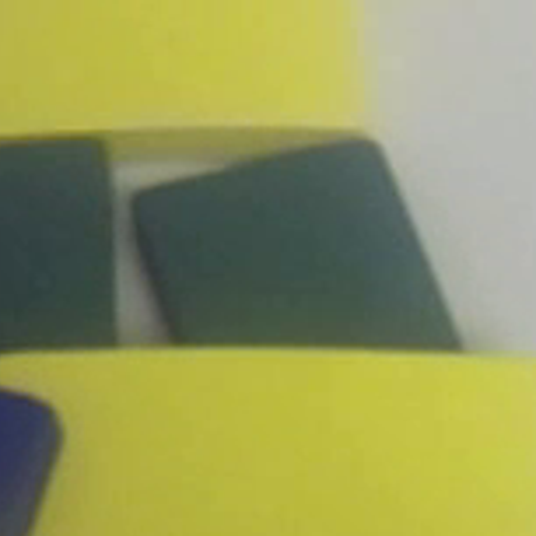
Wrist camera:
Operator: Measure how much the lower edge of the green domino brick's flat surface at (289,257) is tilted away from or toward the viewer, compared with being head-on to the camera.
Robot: 34 degrees toward the viewer
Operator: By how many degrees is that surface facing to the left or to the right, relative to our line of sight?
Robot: 2 degrees to the left
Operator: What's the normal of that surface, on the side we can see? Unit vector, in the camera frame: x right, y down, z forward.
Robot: x=-0.04, y=-0.55, z=-0.84
